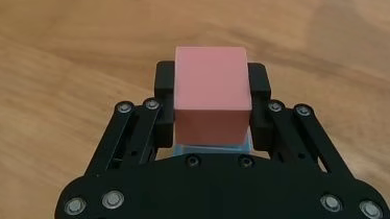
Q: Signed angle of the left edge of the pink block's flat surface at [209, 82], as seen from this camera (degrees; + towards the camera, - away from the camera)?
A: 4
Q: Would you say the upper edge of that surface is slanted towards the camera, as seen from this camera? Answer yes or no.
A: No.
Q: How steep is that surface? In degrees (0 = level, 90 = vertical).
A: 5°.
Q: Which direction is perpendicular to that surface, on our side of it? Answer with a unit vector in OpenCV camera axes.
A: (0.03, -0.55, -0.83)
